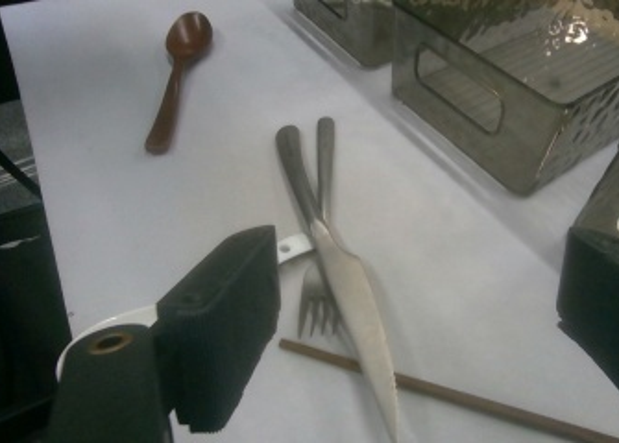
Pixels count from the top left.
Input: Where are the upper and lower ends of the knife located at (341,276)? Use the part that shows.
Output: (276,130) and (411,432)
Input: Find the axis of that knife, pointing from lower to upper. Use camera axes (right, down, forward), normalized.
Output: (-0.28, -0.66, 0.70)
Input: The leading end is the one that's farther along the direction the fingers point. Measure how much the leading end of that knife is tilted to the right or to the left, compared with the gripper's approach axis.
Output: 26° left
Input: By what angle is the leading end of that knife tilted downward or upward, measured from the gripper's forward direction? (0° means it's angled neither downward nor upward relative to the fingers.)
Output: 28° up
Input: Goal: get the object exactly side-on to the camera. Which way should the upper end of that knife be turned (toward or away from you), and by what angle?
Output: turn it 42° toward me
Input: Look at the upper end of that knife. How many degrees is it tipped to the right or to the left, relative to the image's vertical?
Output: 24° left
